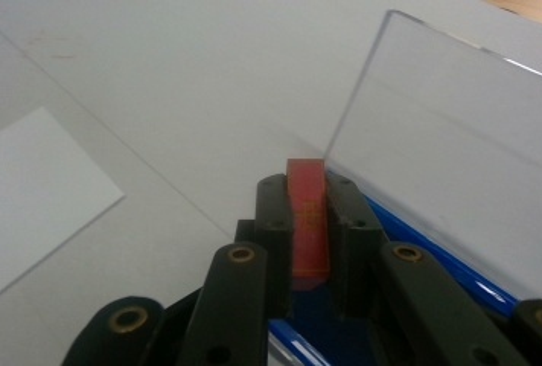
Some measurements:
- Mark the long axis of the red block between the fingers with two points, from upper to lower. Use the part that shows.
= x=305, y=158 and x=313, y=289
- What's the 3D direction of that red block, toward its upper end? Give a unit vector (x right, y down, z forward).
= x=-0.01, y=-0.91, z=0.42
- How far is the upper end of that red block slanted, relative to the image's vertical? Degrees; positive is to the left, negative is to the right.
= 3
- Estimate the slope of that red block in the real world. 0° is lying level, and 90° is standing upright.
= 6°
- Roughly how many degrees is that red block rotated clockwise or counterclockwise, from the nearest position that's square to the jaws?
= CCW by 1°
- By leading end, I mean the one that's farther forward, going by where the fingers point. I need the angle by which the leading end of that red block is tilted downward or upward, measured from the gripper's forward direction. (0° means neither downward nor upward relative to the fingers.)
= up by 47°
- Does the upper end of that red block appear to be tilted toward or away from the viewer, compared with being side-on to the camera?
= away
